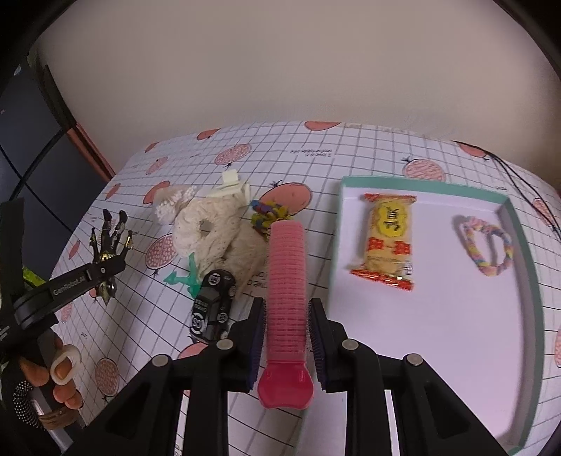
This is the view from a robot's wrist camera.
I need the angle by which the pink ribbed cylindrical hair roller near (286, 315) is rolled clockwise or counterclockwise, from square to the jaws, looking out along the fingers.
clockwise by 1°

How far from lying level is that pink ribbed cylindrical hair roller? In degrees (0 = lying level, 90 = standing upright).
8°

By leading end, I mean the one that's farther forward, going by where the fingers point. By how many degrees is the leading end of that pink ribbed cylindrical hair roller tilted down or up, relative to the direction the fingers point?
up by 51°

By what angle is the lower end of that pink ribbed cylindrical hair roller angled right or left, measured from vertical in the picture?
0°

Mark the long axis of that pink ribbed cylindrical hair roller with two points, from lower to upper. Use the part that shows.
(285, 410) and (286, 219)

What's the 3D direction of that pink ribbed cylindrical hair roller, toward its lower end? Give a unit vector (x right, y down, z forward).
[-0.02, 0.87, -0.50]

